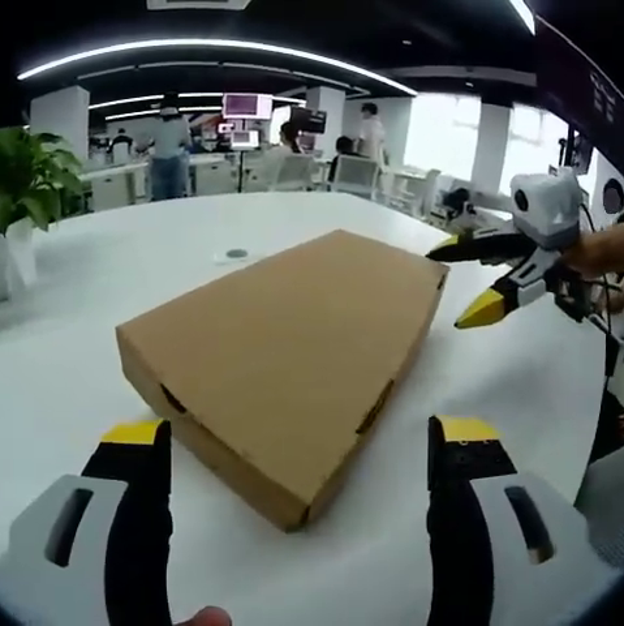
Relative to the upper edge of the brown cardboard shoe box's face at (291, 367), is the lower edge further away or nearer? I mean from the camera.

nearer

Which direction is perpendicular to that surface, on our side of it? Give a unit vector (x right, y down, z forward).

(0.12, -0.81, -0.57)

